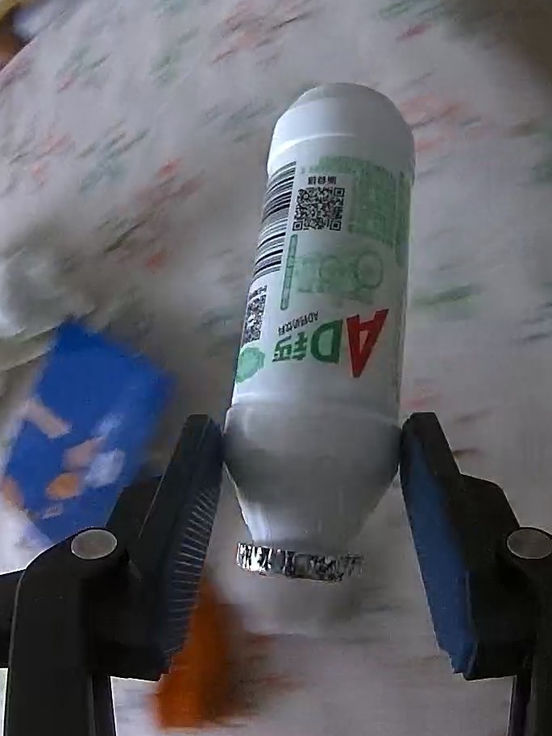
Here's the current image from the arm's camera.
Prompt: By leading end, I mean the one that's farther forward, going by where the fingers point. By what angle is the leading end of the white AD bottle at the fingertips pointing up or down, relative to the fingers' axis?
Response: 54° up

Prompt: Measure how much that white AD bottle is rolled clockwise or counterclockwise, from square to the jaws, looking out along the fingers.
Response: 7° clockwise

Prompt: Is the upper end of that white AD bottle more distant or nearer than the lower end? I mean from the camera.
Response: more distant

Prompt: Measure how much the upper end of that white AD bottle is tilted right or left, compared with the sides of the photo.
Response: 6° right

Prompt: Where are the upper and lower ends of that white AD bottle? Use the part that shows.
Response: (x=348, y=83) and (x=299, y=581)

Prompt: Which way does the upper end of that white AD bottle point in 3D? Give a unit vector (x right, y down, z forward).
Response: [0.12, -0.98, 0.18]

